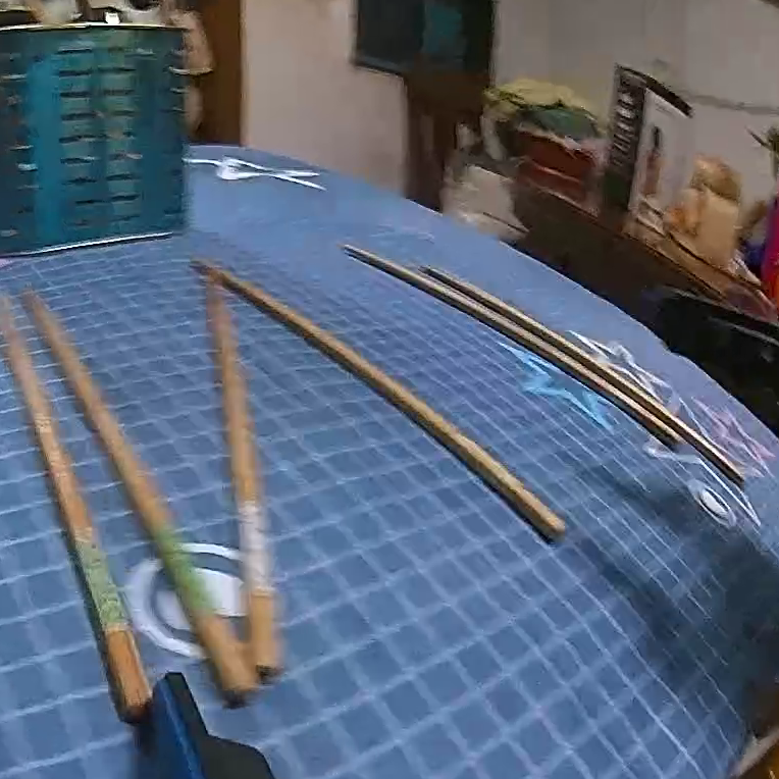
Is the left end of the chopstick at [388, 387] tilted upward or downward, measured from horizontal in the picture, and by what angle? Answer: 37 deg up
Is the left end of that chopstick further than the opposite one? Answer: yes
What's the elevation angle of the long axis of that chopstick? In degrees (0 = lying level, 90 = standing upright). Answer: 0 deg
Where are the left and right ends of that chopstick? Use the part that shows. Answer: [195, 260] and [560, 537]
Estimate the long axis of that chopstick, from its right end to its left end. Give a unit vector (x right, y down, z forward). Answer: x=-0.68, y=-0.48, z=0.55
